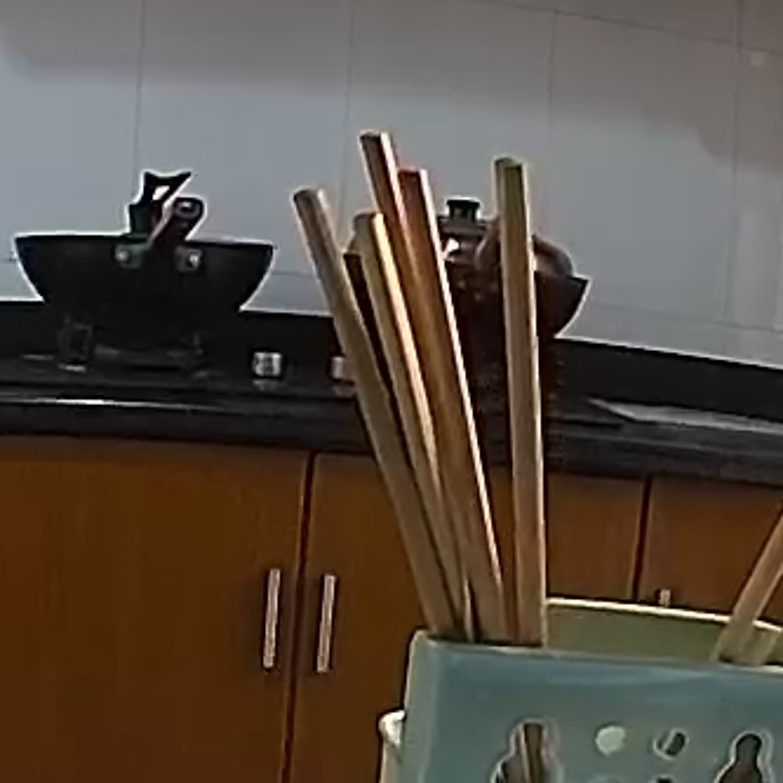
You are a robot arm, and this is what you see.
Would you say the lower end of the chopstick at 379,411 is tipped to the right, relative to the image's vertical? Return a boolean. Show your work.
Ends: lower 448,638; upper 305,186
Result: true
